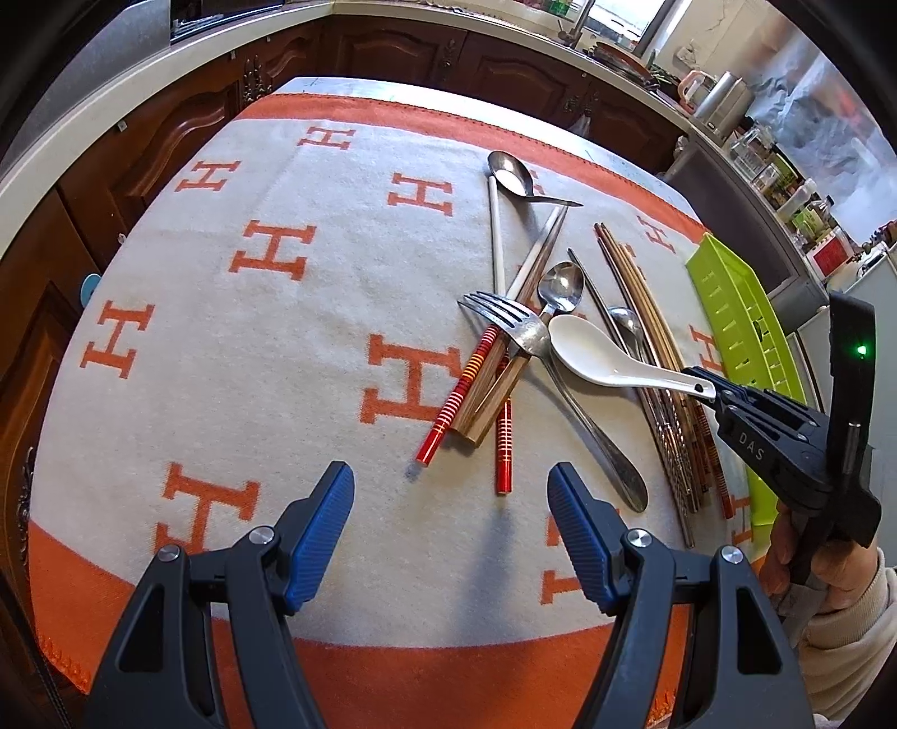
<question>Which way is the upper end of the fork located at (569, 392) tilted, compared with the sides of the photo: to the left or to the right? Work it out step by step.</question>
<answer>Ends: upper (484, 279); lower (644, 510)
Result: left</answer>
